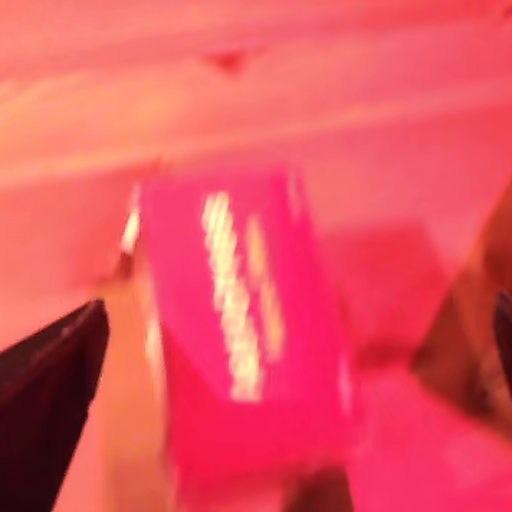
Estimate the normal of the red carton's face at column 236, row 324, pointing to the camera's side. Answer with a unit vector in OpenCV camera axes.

x=0.07, y=-0.45, z=-0.89

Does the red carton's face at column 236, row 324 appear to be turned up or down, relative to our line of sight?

Up.

